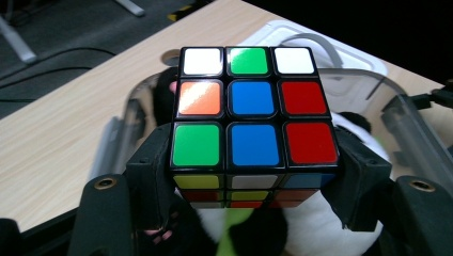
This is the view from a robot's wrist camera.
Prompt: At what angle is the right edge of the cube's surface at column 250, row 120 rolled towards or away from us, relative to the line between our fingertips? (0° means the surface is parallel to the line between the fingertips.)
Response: 0 degrees

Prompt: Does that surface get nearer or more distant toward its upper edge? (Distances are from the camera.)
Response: more distant

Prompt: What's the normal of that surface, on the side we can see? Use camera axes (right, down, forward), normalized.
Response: (-0.01, -0.47, -0.88)

